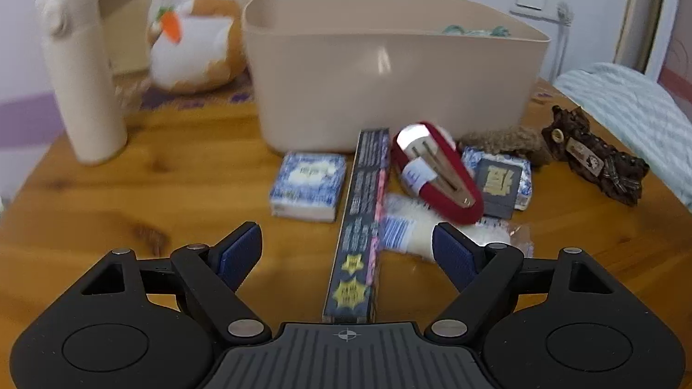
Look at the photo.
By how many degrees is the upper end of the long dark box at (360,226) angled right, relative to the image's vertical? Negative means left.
9
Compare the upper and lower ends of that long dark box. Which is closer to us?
The lower end.
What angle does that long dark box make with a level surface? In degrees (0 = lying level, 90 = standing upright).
4 degrees.
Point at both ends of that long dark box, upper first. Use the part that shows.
(375,127) and (344,324)
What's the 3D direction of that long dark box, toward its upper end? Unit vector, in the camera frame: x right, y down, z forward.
(0.15, -0.71, 0.69)
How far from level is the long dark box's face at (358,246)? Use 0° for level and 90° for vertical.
12 degrees.
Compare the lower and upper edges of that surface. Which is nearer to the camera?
The lower edge.
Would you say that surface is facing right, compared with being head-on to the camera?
No.
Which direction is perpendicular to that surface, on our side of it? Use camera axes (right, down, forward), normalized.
(-0.16, -0.70, -0.69)
